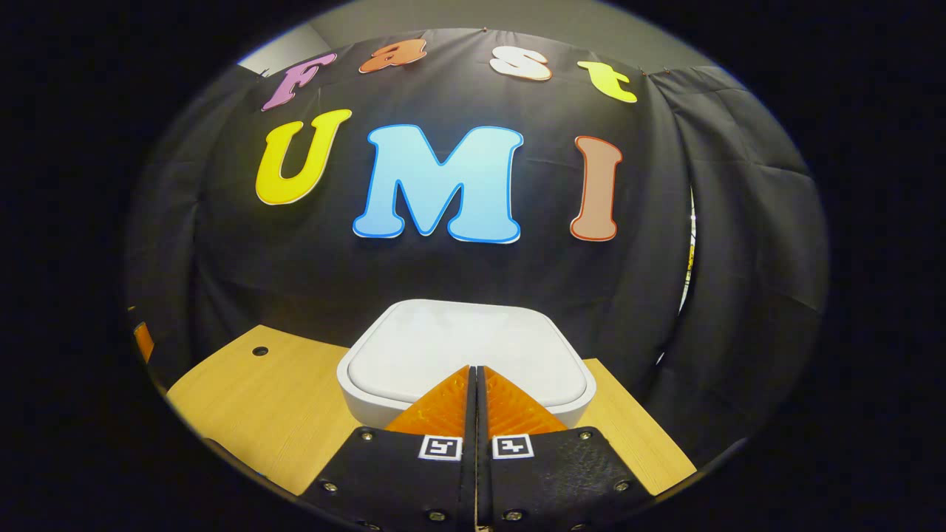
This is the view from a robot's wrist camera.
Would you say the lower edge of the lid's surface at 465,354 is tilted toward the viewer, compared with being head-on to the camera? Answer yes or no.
Yes
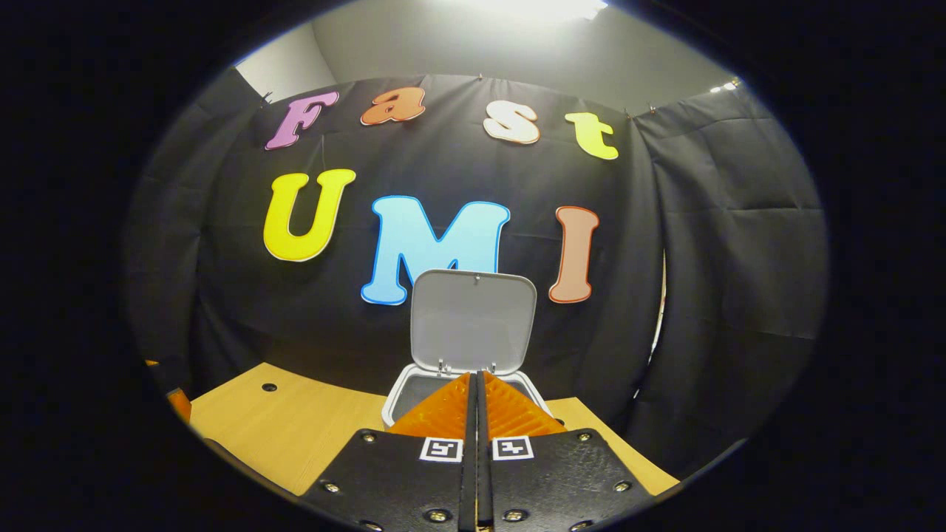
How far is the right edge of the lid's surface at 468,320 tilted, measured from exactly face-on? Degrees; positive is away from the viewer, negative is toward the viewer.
1
